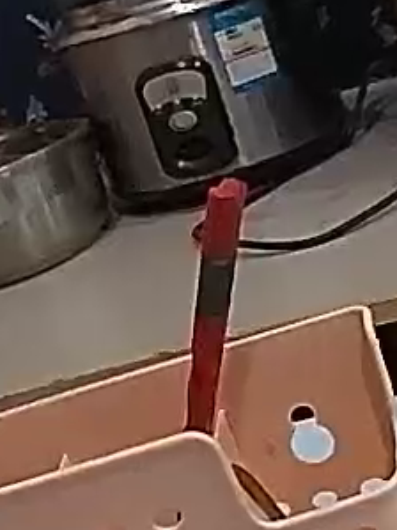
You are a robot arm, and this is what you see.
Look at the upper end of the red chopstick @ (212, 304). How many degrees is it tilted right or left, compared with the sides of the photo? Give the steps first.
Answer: Ends: upper (227, 177); lower (198, 432)
Result: 6° right
